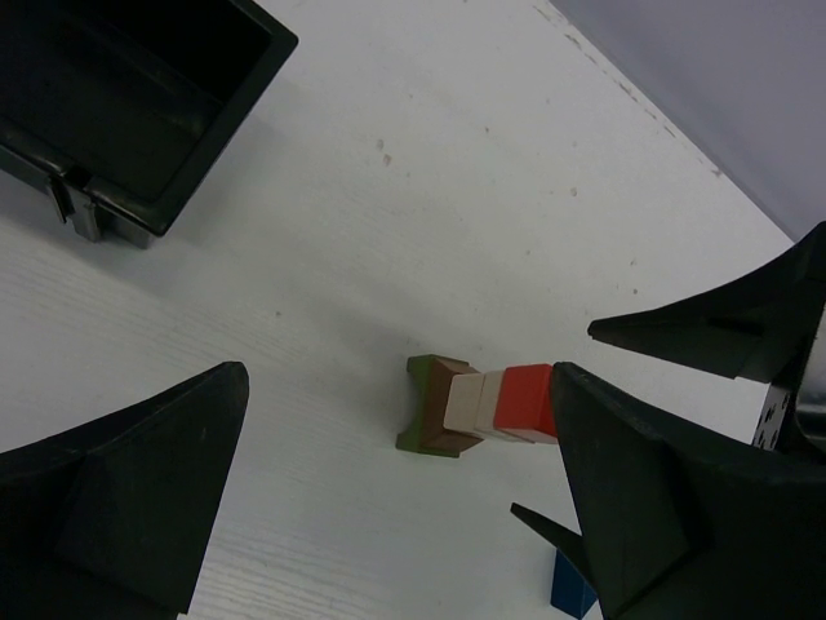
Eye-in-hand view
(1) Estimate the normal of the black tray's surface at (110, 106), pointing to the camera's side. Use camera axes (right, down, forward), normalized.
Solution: [0.46, -0.14, -0.88]
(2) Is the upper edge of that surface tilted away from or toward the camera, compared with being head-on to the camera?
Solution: Away from the camera.
